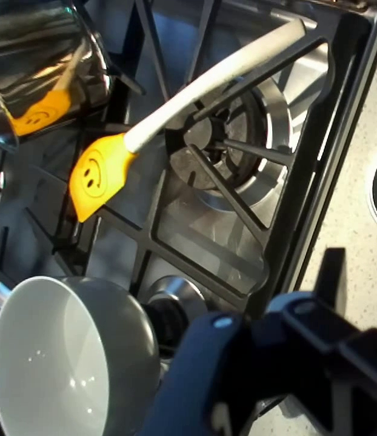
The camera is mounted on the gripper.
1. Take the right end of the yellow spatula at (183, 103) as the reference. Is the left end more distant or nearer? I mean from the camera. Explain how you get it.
Ends: left (55, 200); right (298, 17)
Axis, right to left (right, down, forward): [-0.64, 0.44, 0.63]
Result: More distant.
